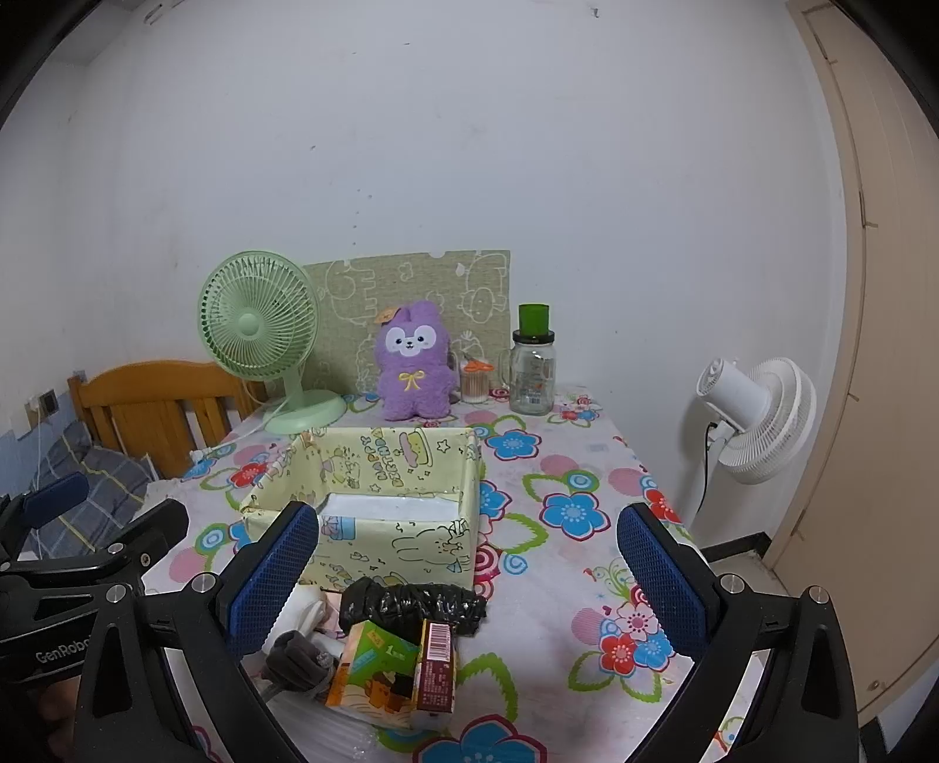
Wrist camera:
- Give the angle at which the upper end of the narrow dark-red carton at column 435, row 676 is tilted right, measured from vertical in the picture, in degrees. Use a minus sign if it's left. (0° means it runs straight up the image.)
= 6
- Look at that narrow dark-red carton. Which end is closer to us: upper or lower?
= lower
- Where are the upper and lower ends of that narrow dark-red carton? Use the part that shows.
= column 440, row 621 and column 429, row 730
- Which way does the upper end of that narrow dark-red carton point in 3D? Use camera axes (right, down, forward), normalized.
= [0.02, -0.35, 0.94]
